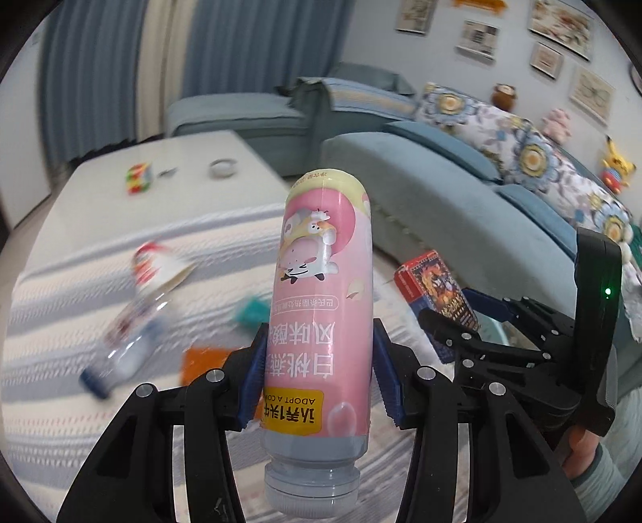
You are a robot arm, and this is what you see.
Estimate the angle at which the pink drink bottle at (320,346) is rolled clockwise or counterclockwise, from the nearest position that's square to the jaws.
clockwise by 5 deg
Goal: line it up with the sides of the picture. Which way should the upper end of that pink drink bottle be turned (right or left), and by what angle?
turn it left by 4 deg
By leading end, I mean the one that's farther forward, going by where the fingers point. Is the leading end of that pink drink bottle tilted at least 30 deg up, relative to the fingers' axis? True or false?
true
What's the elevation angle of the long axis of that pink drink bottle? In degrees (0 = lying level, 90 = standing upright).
21 deg
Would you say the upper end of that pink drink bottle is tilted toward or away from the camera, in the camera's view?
away
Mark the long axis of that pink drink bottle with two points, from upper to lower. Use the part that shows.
(333,169) and (307,517)
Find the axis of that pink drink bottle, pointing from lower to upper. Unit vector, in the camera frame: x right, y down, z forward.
[0.08, -0.89, 0.45]
